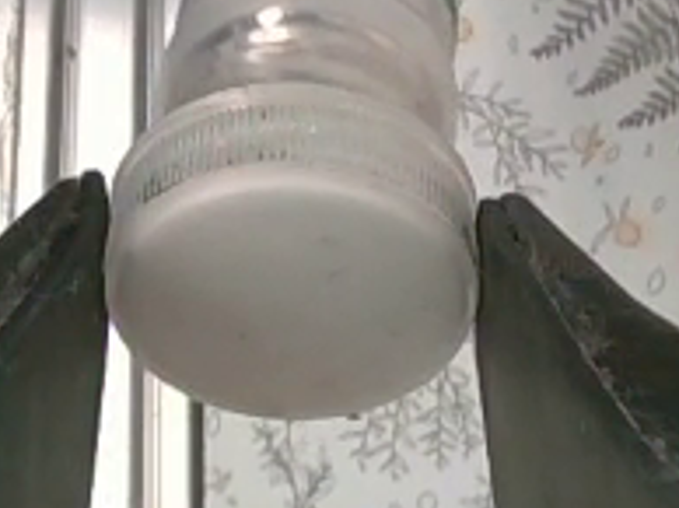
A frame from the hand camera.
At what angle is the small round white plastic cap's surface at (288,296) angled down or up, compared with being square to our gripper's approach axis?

19° up.

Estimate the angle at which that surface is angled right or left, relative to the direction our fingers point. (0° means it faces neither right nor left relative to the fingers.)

0°.

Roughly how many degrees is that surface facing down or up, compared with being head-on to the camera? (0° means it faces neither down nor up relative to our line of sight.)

42° down.

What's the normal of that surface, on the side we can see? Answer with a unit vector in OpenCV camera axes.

(0.02, 0.64, -0.77)

